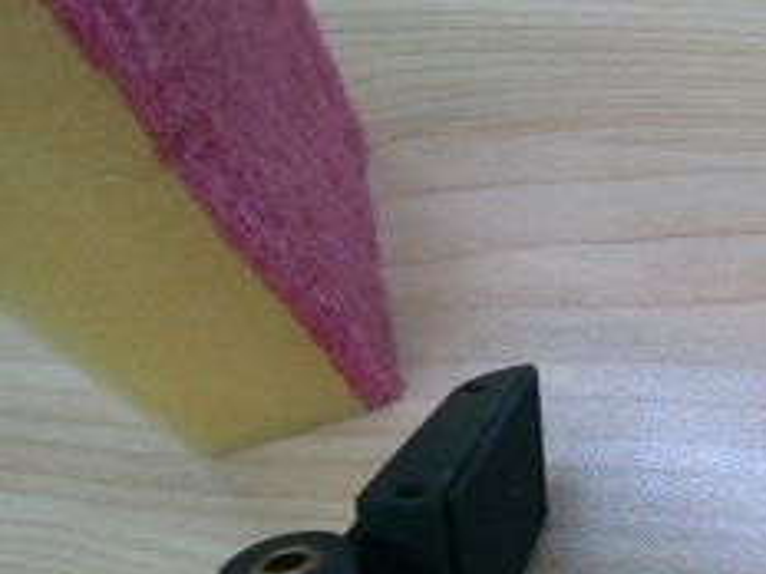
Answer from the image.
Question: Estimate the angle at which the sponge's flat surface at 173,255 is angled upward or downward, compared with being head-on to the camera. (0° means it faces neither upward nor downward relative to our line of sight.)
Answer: Down by 46 degrees.

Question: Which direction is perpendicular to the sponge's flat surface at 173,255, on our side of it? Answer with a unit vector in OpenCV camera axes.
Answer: [0.12, 0.74, -0.66]

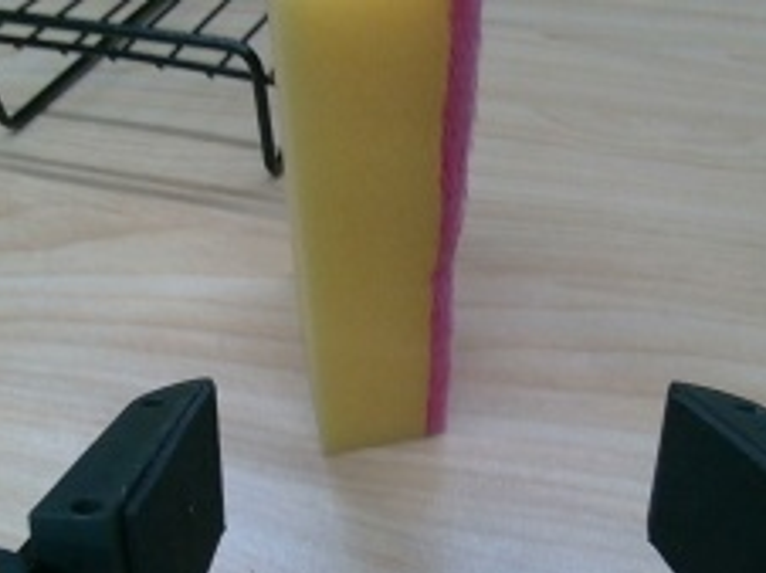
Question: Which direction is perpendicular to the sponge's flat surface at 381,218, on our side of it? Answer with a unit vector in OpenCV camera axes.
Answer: [0.17, 0.65, -0.74]

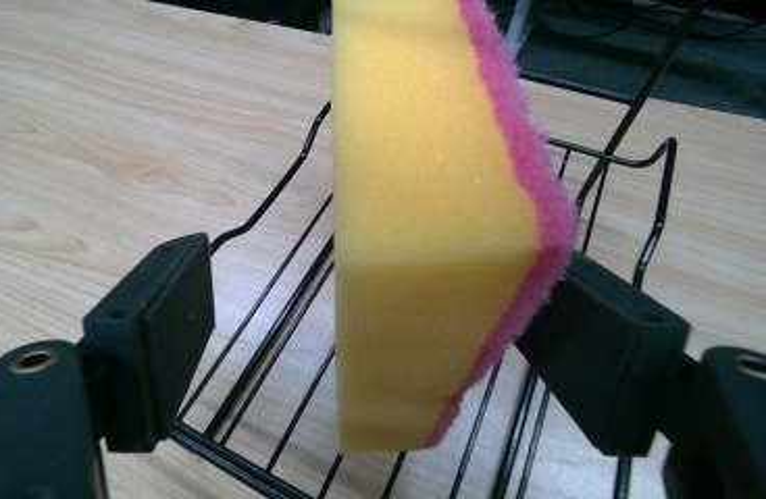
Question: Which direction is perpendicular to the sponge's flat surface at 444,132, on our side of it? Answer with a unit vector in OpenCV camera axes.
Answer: [-0.05, -0.55, -0.83]

